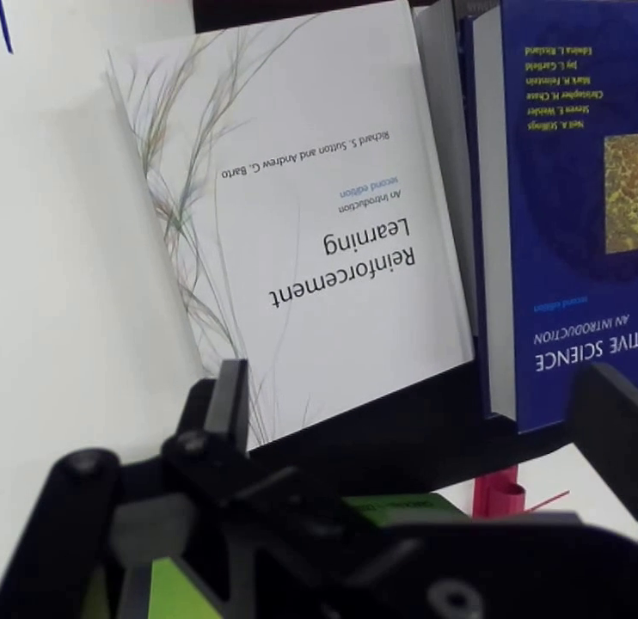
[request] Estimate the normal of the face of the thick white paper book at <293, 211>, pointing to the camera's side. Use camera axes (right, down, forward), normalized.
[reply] (0.39, 0.11, -0.91)
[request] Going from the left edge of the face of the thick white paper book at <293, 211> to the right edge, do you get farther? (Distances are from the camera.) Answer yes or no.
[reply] yes
